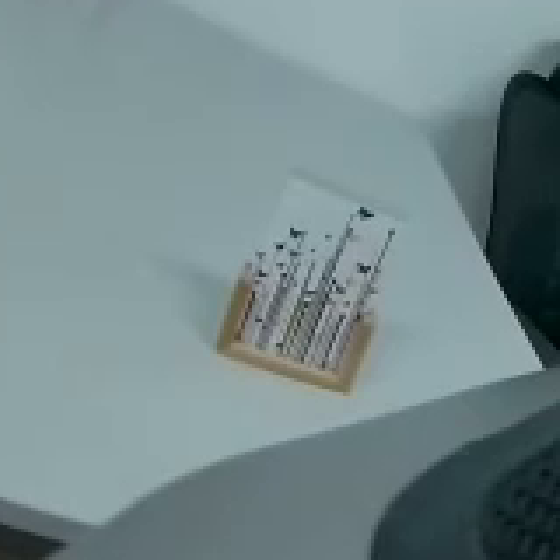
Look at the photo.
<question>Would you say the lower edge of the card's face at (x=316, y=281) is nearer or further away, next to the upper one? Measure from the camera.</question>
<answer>Further away</answer>
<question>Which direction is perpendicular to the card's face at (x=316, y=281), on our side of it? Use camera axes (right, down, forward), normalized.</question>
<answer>[-0.17, 0.28, -0.94]</answer>
